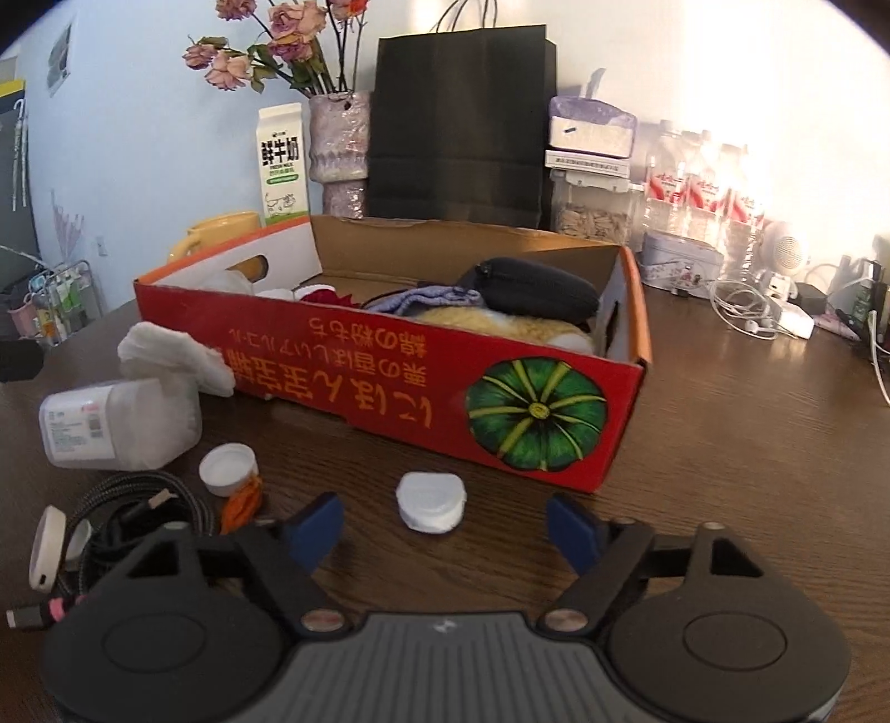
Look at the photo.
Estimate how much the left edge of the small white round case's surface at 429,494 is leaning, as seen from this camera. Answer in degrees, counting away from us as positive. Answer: 3
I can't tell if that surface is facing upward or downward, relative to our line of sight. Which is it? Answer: Upward.
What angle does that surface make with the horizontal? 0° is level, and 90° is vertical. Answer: 3 degrees.
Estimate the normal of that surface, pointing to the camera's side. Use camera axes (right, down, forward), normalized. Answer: [-0.02, -0.88, -0.47]
